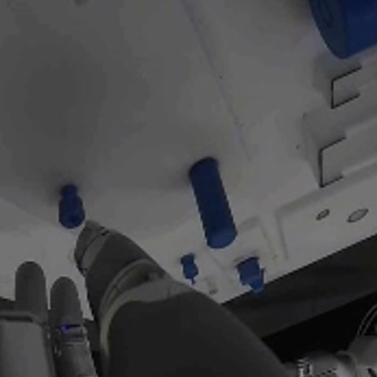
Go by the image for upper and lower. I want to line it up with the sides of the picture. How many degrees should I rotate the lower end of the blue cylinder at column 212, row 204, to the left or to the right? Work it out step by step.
Ends: lower column 223, row 247; upper column 200, row 160
Result: turn it 15 deg left

